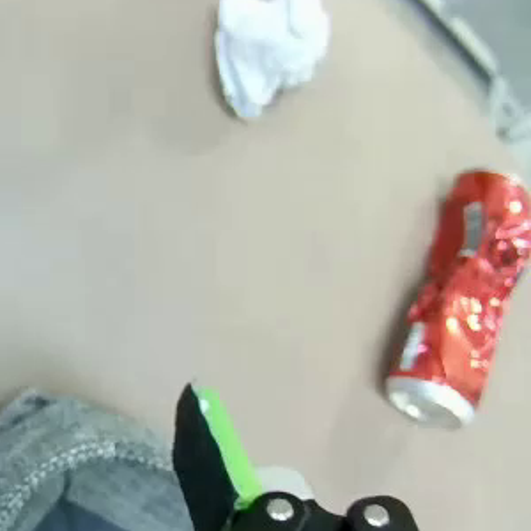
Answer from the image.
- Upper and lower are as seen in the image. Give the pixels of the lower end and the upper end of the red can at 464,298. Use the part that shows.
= 425,424 and 490,170
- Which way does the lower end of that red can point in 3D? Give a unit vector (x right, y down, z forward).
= [-0.36, 0.85, -0.39]
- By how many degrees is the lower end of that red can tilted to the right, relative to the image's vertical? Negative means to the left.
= -14
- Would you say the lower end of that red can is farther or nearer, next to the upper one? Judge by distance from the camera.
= nearer
